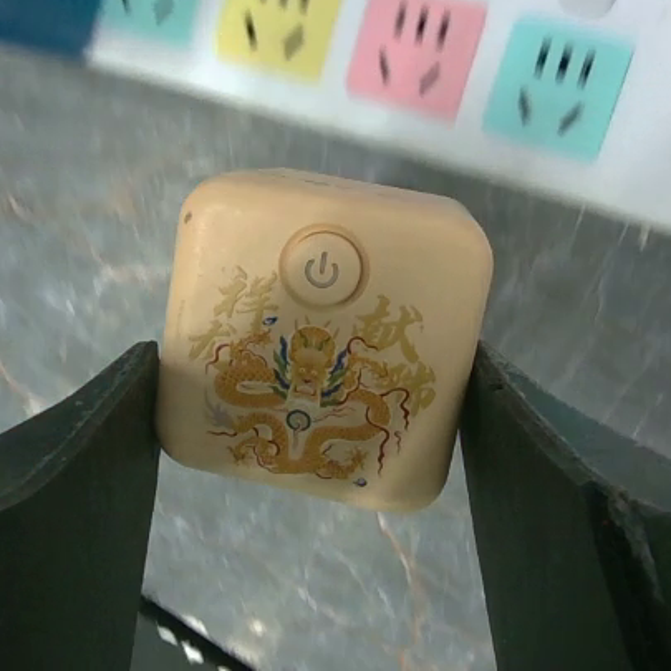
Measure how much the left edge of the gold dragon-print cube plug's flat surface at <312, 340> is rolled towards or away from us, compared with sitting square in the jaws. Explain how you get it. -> Normal (right, down, forward): [-0.03, 0.23, -0.97]
Line between the fingertips: [1.00, 0.00, 0.02]
Result: Away by 3 deg
